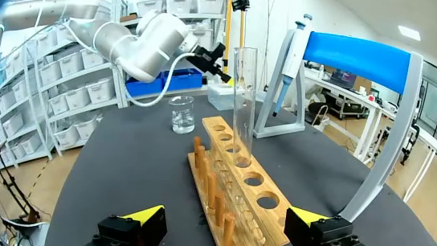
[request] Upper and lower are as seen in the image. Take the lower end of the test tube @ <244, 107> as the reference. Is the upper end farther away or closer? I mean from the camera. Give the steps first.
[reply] Ends: upper <245, 47>; lower <241, 166>
Axis, lower to upper (right, down, forward): (-0.03, -0.91, -0.42)
Result: closer
